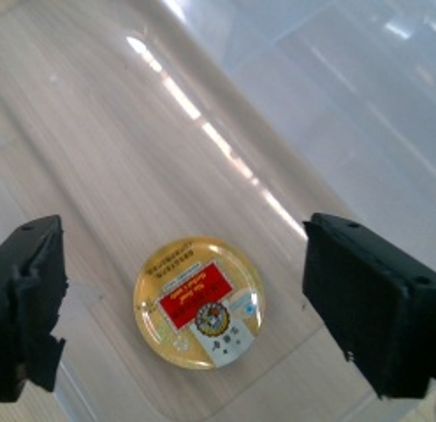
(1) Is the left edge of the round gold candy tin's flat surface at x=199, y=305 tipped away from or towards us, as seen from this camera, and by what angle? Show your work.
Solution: Normal (right, down, forward): (0.12, -0.25, -0.96)
Result: 4 deg towards
